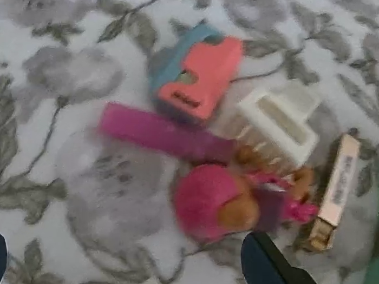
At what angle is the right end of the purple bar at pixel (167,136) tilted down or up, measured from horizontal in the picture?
Down by 18 degrees.
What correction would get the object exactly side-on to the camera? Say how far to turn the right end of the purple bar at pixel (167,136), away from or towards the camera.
0 degrees.
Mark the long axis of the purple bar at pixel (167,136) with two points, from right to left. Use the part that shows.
(233,157) and (101,115)
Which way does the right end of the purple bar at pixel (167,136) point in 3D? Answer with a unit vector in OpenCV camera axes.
[0.95, 0.31, 0.06]
